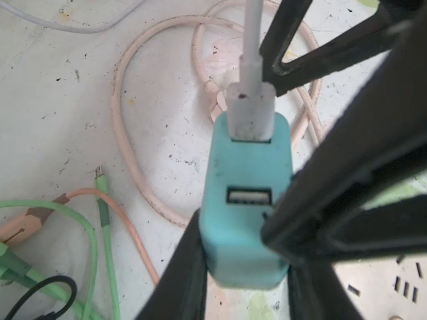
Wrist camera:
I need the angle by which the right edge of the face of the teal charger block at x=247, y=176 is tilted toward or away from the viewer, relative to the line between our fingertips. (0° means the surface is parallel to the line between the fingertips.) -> 0°
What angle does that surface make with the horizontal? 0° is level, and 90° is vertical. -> 17°
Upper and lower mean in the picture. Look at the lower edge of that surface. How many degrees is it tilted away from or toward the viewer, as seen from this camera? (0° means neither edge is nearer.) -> 20° toward
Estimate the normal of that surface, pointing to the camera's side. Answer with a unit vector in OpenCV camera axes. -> [-0.09, -0.40, -0.91]
